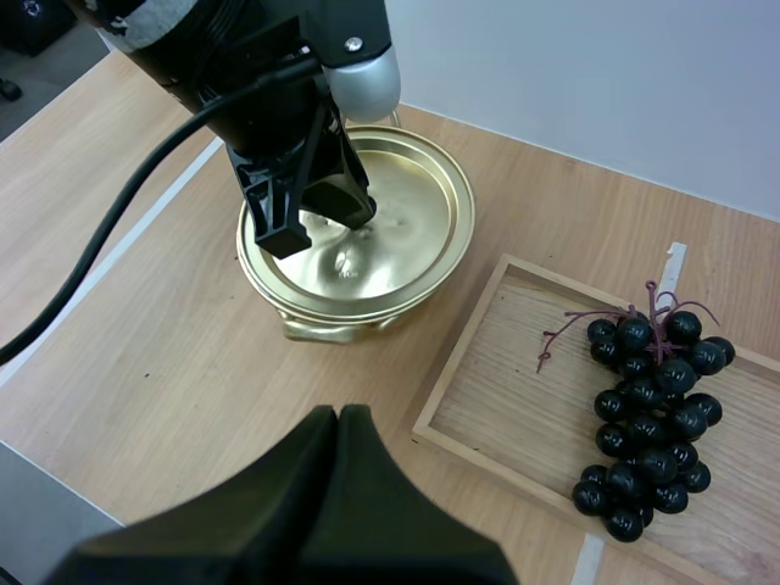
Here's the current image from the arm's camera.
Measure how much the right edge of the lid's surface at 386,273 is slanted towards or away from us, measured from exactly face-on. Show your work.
Normal (right, down, forward): (-0.05, -0.49, -0.87)
Result: towards us by 4 degrees
